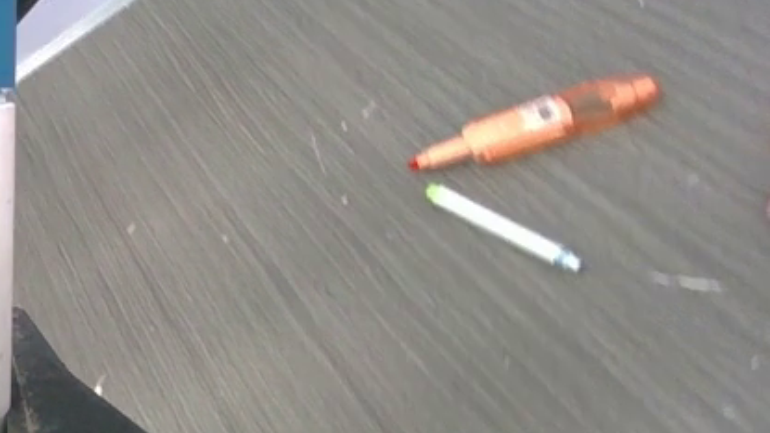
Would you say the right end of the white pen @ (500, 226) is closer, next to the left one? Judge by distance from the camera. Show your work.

Ends: right (582, 267); left (425, 189)
Axis, left to right (right, down, forward): (0.75, 0.46, -0.48)
Result: yes

